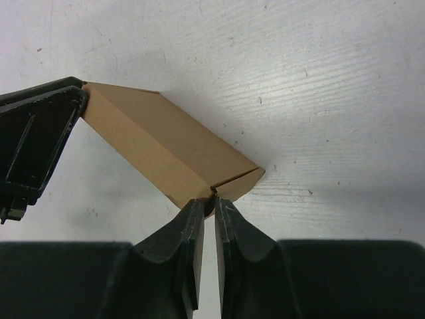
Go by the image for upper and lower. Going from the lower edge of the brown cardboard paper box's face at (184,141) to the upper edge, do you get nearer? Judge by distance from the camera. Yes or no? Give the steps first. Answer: Normal (right, down, forward): x=0.47, y=-0.81, z=-0.36
Result: No.
